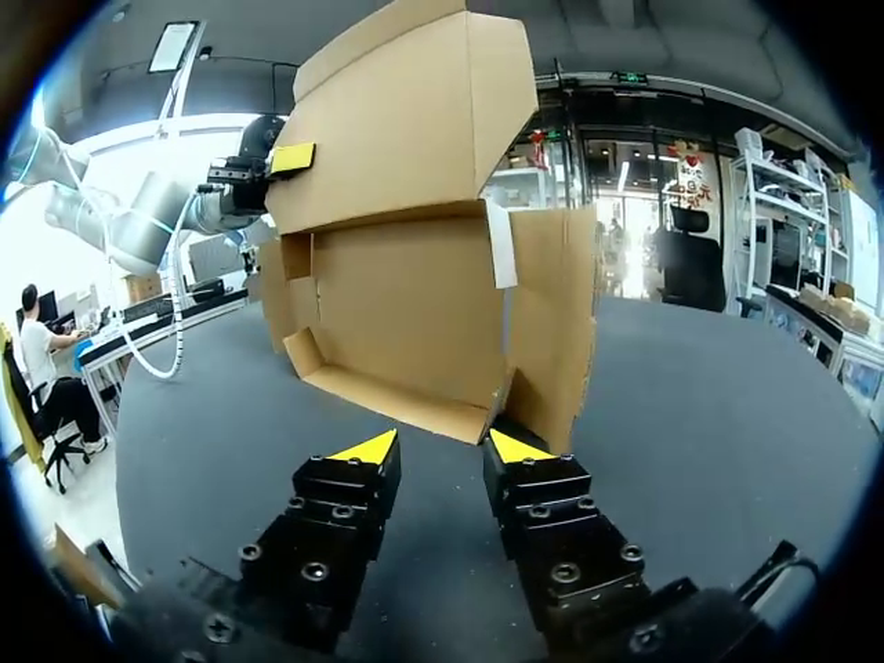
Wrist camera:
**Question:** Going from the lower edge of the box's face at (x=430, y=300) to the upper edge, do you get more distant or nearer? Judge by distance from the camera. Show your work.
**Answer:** Normal (right, down, forward): (-0.54, 0.29, -0.79)
Result: Nearer.

